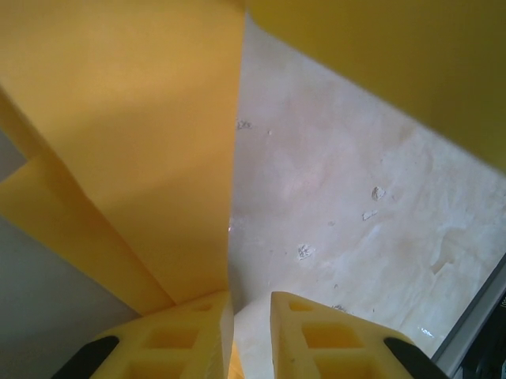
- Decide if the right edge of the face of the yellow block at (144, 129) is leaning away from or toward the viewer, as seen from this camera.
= Away from the viewer.
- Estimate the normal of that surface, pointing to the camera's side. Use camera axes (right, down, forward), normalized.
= x=0.64, y=0.16, z=-0.75
